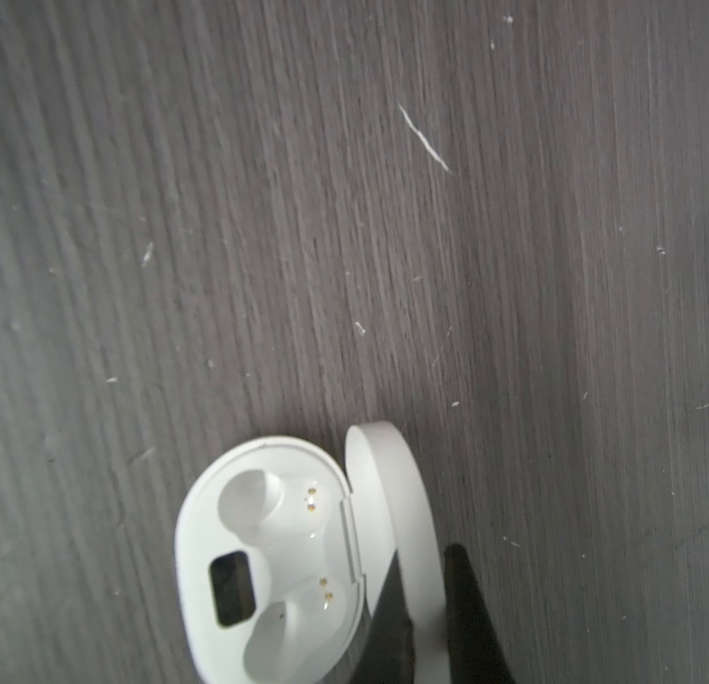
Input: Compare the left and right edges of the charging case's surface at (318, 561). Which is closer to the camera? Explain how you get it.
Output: Normal (right, down, forward): [0.20, -0.04, -0.98]
Result: The left edge.
